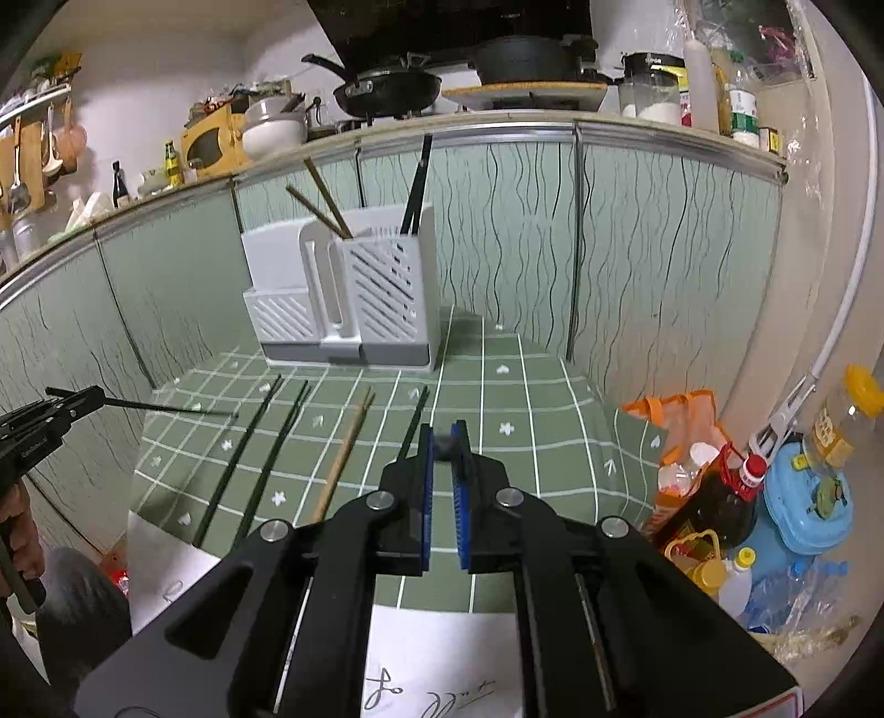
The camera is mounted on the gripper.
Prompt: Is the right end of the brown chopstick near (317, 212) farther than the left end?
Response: yep

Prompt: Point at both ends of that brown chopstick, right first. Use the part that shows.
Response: (347, 240) and (286, 185)

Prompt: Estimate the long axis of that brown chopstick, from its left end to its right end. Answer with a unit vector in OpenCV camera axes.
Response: (0.57, 0.48, 0.66)

